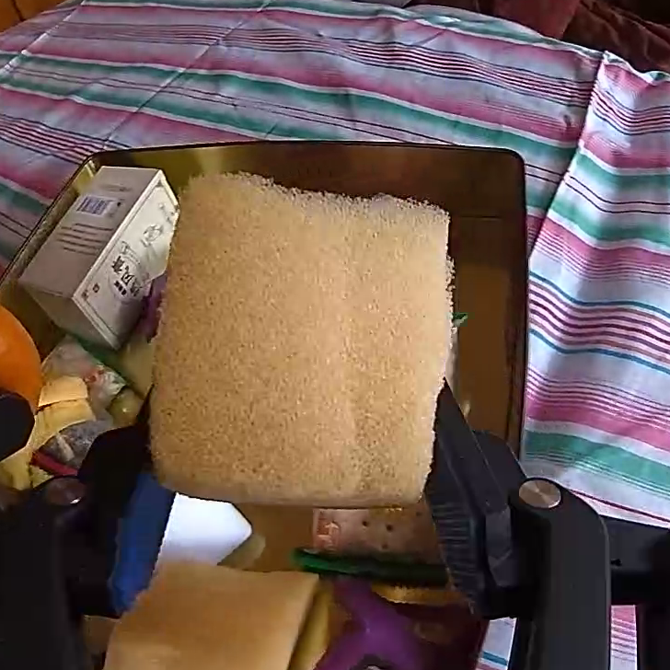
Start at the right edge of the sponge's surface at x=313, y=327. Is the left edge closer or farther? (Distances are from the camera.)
closer
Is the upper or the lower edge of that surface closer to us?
the lower edge
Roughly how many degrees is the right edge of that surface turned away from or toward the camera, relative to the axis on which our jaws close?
9° away from the camera
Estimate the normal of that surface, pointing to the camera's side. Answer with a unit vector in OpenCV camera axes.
x=0.22, y=-0.47, z=-0.86
